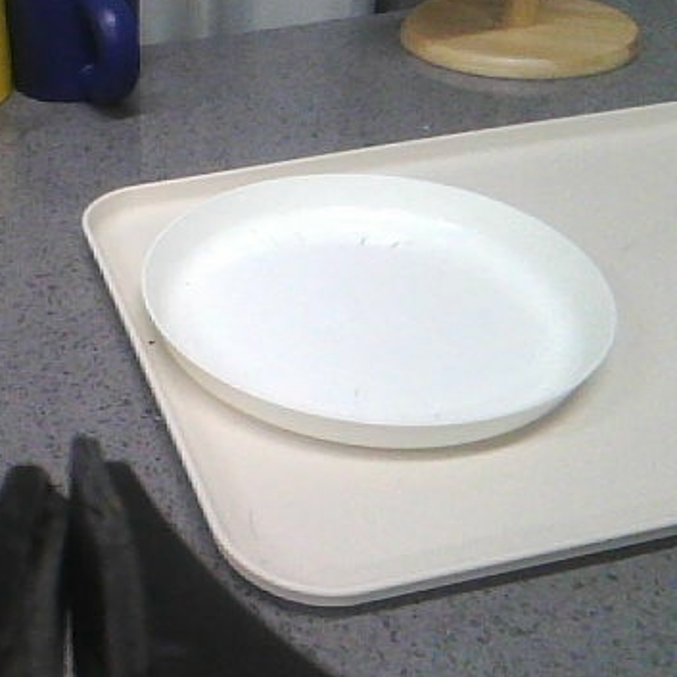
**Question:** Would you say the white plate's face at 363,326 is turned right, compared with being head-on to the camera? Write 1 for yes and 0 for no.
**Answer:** 1

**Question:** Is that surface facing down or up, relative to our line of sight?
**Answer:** up

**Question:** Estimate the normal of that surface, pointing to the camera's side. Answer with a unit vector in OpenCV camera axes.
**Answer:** [0.09, -0.79, -0.60]

